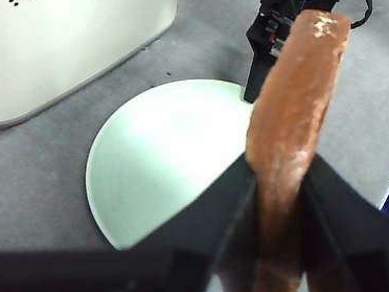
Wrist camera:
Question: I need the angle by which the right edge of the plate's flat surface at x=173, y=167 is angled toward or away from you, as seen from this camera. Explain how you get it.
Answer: Normal (right, down, forward): (0.11, -0.55, -0.83)
Result: away by 5°

